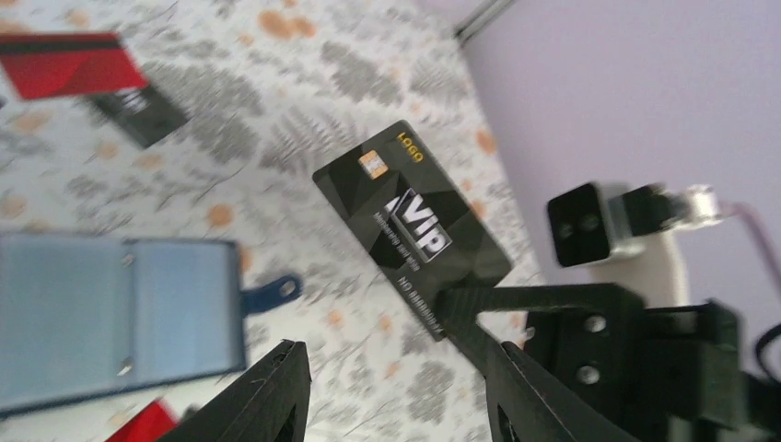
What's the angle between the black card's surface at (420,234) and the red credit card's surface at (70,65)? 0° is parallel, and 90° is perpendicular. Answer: 29°.
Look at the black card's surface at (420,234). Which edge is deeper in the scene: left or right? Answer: Right.
